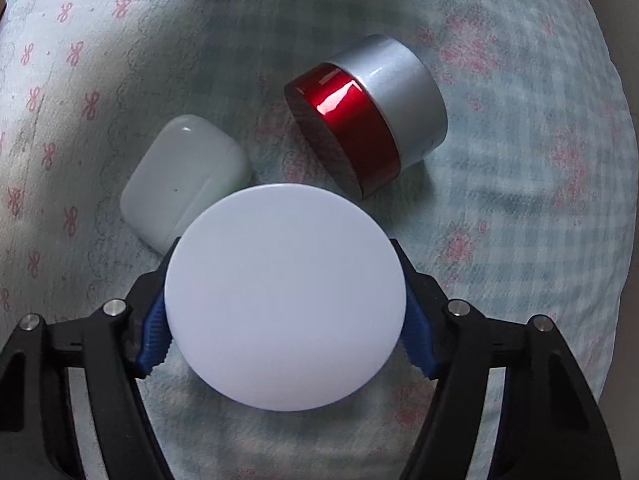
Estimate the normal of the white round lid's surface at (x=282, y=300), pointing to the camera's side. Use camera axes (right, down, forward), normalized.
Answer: [0.08, 0.01, -1.00]
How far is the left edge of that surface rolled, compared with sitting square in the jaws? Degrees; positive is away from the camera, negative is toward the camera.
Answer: 2
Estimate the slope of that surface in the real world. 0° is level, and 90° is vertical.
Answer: 4 degrees
